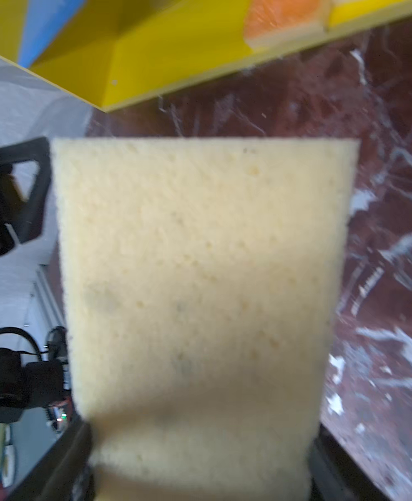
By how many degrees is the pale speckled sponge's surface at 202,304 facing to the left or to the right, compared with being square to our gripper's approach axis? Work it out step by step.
Normal (right, down, forward): (-0.04, 0.19, -0.98)
Fingers: (-0.05, -0.44, 0.89)
Result: Left by 6°.

